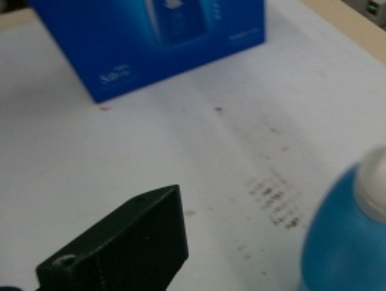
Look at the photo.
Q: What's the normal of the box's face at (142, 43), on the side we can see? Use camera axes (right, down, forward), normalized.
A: x=0.42, y=0.65, z=-0.63
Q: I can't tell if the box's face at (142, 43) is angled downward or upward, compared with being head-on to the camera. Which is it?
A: downward
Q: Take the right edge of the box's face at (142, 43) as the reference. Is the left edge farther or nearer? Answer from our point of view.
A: nearer
